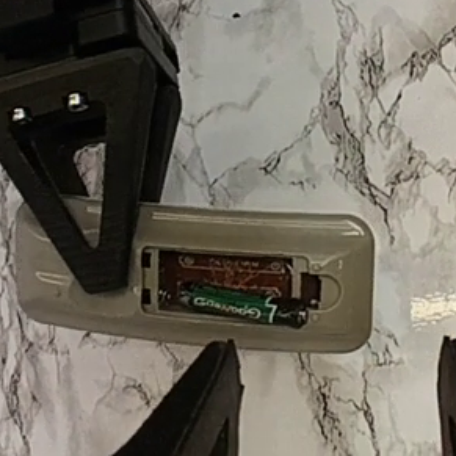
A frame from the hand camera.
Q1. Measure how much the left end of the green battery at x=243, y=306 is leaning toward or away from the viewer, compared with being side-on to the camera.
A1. 7° away

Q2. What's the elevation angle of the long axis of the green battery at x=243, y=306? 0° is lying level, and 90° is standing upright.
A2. 15°

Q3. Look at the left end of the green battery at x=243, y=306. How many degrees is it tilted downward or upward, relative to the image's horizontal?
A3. 10° up

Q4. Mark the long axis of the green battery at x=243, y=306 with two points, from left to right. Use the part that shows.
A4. x=178, y=294 and x=308, y=316

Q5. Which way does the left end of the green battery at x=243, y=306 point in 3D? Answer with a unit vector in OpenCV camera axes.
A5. (-0.97, -0.15, 0.17)

